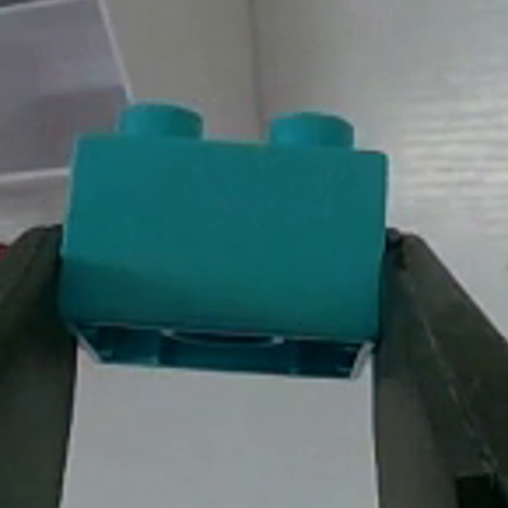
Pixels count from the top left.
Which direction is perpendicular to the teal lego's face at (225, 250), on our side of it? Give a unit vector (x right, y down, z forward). x=-0.03, y=-0.10, z=-0.99
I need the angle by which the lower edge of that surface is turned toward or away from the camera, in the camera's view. Toward the camera by 6 degrees
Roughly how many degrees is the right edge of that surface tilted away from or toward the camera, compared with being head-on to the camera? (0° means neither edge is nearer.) Toward the camera by 3 degrees
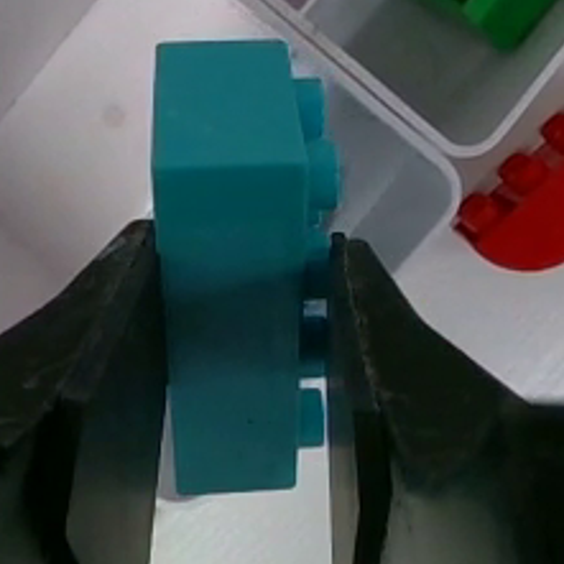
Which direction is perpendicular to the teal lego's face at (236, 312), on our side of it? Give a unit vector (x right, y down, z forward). x=0.06, y=0.66, z=-0.75
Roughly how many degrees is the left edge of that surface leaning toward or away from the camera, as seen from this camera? Toward the camera by 2 degrees
